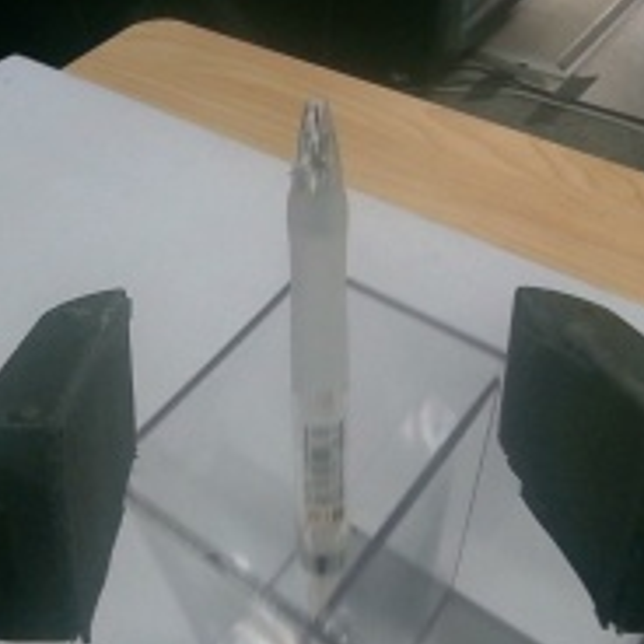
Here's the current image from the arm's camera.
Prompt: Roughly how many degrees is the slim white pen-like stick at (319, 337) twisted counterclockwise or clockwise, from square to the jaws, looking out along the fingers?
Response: 3 deg counterclockwise

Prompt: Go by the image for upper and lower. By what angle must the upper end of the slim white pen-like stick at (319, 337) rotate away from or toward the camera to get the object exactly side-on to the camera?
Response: turn it 18 deg away from the camera

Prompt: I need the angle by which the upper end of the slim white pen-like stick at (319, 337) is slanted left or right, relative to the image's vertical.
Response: 1 deg left

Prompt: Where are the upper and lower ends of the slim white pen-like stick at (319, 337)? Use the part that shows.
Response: (313, 99) and (324, 572)

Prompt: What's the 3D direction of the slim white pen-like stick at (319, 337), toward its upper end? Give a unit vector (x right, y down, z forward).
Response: x=-0.02, y=-0.97, z=-0.26

